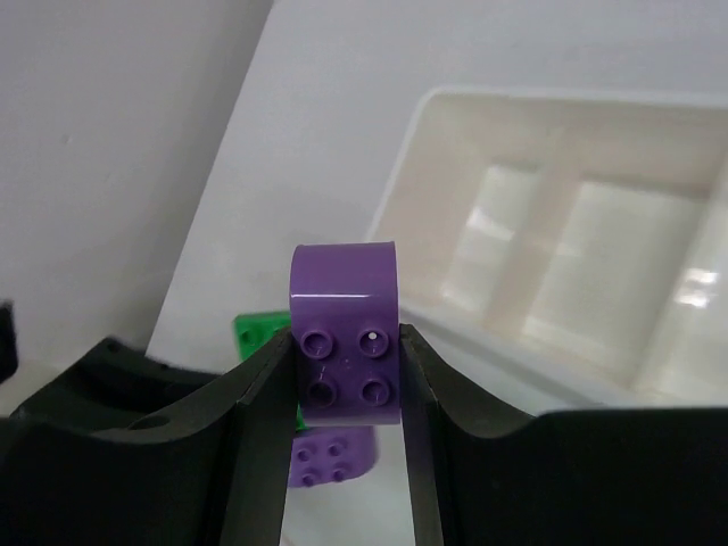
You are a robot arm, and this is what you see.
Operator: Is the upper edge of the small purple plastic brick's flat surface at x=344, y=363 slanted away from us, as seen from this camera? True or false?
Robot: false
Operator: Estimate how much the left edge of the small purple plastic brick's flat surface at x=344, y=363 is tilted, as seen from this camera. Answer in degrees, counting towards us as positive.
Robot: -3
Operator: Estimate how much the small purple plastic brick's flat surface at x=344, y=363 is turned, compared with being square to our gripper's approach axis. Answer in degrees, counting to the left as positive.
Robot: 0
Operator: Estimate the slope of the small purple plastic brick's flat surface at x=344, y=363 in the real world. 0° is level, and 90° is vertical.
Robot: 44 deg
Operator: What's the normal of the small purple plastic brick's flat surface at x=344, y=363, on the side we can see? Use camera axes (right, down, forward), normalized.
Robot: [-0.01, 0.12, -0.99]
